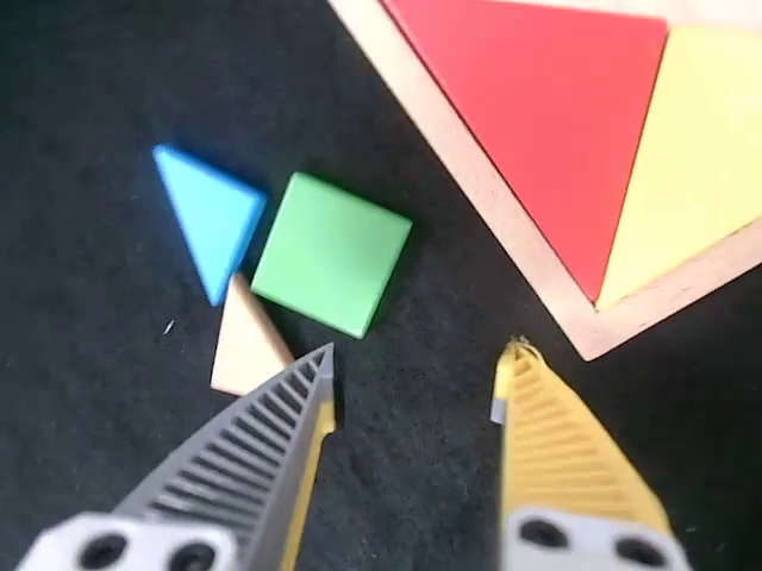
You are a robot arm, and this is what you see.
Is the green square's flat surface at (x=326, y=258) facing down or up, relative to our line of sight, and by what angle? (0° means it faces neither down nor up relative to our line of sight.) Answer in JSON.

{"direction": "down", "degrees": 10}

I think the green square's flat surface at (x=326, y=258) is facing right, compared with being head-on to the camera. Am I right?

No.

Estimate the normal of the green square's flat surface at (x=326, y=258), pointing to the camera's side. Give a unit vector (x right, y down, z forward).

(-0.14, 0.21, -0.97)

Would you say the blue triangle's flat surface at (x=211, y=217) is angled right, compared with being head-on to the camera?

No.

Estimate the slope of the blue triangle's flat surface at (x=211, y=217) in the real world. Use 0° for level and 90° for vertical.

1 degree.

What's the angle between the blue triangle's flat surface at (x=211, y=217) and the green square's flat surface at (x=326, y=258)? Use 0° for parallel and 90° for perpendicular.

1 degree.

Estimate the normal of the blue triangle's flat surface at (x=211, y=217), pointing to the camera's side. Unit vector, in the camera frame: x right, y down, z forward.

(-0.16, 0.22, -0.96)

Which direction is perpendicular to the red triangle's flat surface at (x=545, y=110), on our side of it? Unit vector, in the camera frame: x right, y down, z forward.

(-0.14, 0.19, -0.97)

